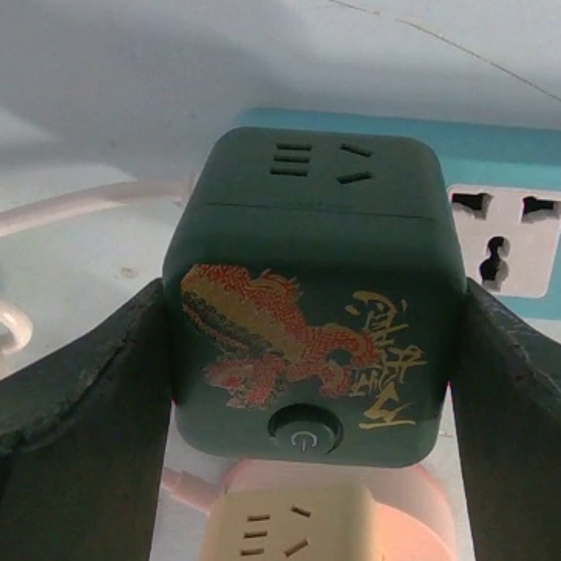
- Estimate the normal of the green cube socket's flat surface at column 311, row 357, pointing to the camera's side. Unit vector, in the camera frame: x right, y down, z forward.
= [-0.11, 0.56, -0.82]
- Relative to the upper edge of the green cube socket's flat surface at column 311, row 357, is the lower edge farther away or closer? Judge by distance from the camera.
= farther away
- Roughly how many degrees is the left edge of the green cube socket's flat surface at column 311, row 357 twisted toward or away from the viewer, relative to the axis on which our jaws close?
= 3 degrees away from the viewer
